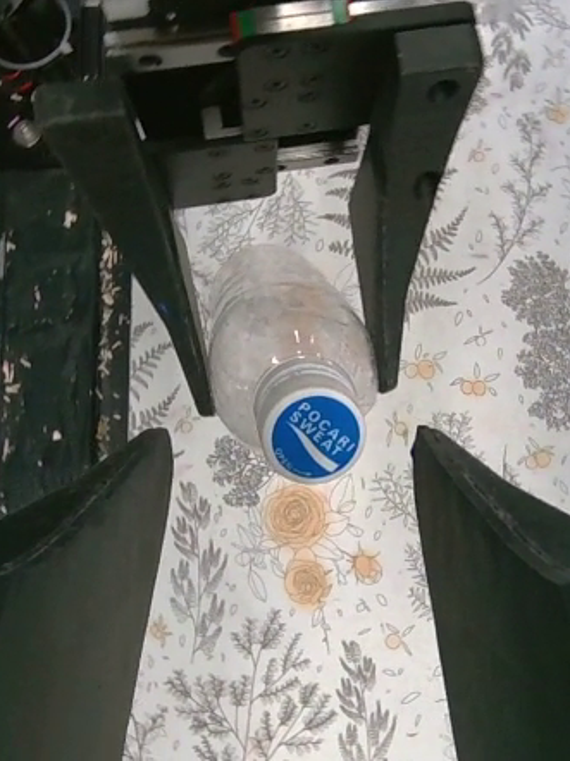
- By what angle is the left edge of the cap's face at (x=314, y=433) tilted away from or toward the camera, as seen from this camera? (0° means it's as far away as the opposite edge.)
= 8 degrees toward
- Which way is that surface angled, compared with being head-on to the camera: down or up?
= down
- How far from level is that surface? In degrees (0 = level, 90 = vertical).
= 26 degrees
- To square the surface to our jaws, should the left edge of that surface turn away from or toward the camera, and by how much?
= turn it 6 degrees away from the camera
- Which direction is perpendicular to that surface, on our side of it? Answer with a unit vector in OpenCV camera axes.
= x=0.09, y=0.30, z=-0.95
